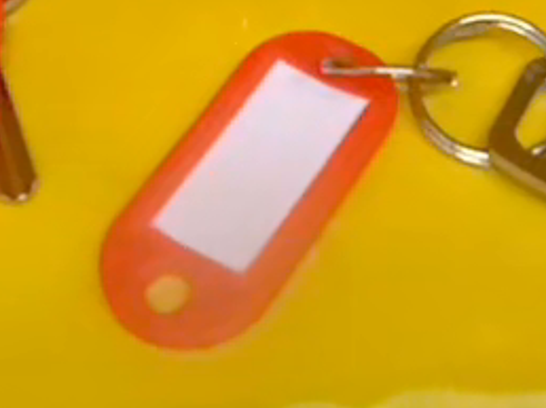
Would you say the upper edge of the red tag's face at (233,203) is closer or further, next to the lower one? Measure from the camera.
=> further
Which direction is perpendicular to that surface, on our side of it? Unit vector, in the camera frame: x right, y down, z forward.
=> x=-0.01, y=-0.55, z=-0.83
